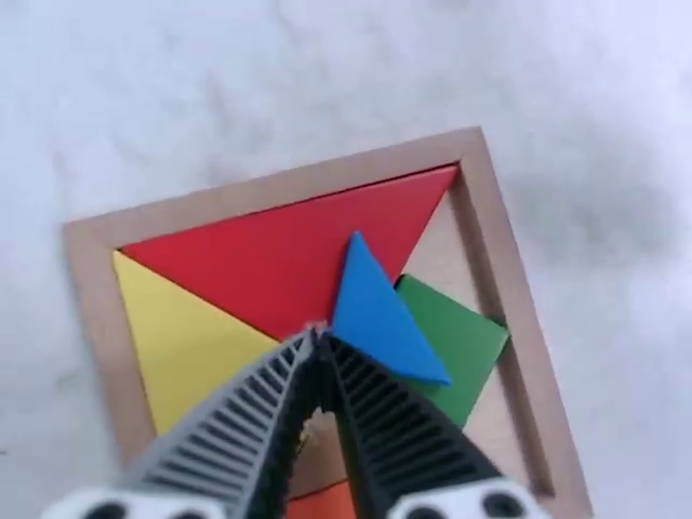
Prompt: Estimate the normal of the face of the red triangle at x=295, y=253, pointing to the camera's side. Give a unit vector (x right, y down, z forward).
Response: x=0.14, y=-0.11, z=-0.98

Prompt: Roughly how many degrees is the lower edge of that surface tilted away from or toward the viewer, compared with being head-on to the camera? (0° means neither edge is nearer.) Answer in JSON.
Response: {"direction": "toward", "degrees": 7}

